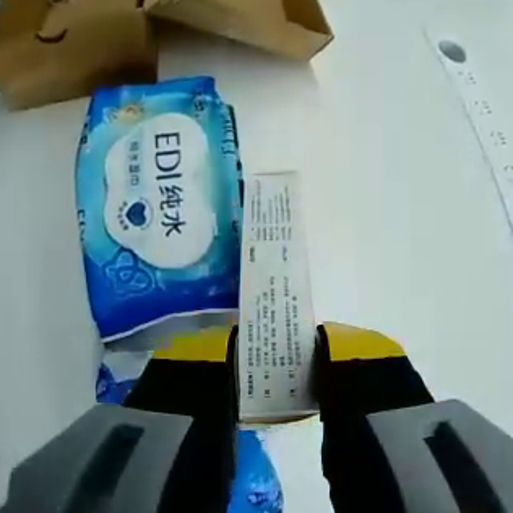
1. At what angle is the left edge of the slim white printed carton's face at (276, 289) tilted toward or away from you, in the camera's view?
away from me by 1°
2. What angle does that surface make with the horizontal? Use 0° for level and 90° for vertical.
25°
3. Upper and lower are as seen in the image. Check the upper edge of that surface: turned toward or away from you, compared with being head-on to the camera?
away from me
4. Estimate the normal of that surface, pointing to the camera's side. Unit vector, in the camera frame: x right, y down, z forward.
[-0.07, -0.57, -0.82]
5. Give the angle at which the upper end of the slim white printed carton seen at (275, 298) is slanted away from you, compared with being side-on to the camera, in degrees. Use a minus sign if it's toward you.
32
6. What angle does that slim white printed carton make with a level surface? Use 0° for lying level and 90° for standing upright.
24°
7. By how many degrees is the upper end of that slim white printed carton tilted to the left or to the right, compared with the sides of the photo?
to the left by 1°
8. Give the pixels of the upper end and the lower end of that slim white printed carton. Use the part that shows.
(273, 172) and (277, 421)
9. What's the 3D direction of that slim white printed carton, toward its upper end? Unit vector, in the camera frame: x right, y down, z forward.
[0.02, -0.82, 0.57]
